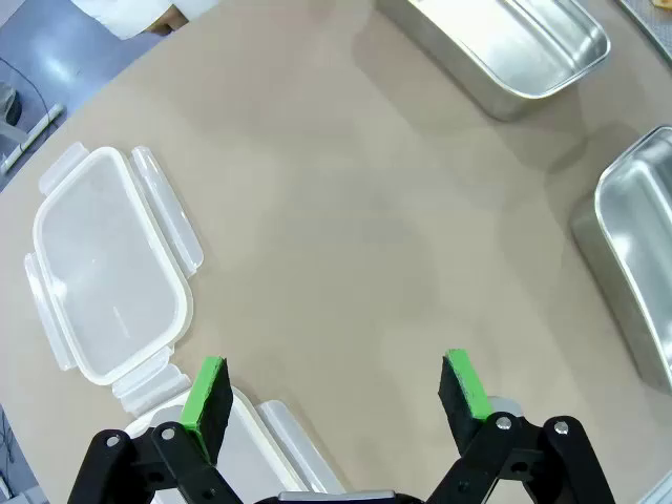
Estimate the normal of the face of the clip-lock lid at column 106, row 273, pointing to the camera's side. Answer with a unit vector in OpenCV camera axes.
(-0.12, -0.13, -0.98)
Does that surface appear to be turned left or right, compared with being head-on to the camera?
Left.
